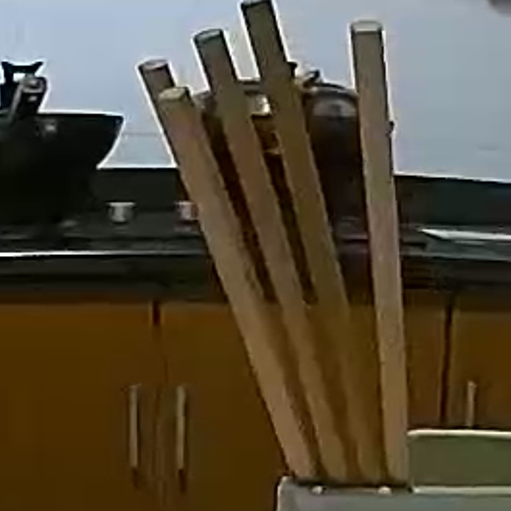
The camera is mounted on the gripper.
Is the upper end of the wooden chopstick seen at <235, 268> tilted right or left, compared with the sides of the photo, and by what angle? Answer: 19 degrees left
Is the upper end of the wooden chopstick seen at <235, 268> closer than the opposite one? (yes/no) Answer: yes
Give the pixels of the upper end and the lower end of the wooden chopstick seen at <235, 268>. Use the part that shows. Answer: <157, 58> and <307, 482>
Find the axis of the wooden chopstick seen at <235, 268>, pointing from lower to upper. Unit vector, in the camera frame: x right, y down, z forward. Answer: (-0.28, -0.86, -0.43)
